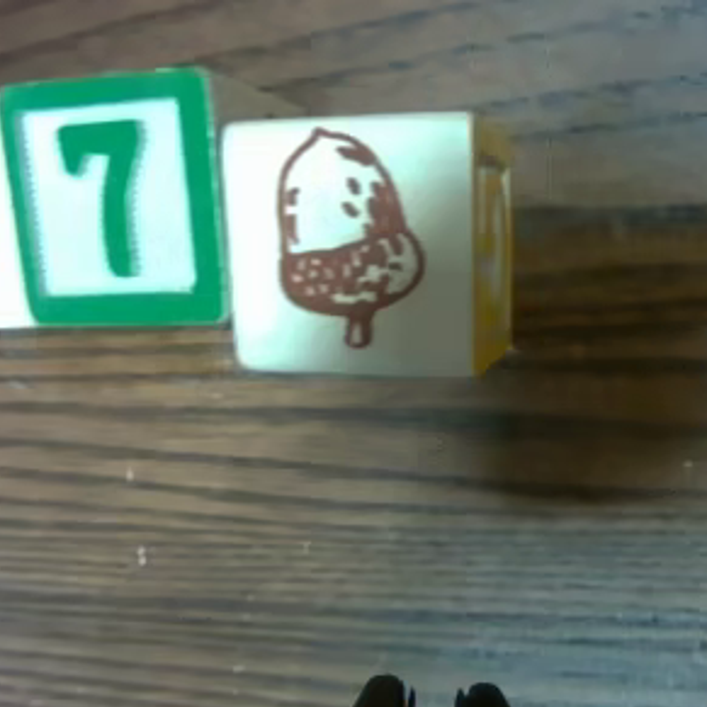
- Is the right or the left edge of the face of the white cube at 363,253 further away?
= The left edge.
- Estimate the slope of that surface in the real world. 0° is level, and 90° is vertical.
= 1 degree.
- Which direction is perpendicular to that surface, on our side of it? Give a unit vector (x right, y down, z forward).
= x=-0.33, y=0.13, z=-0.94
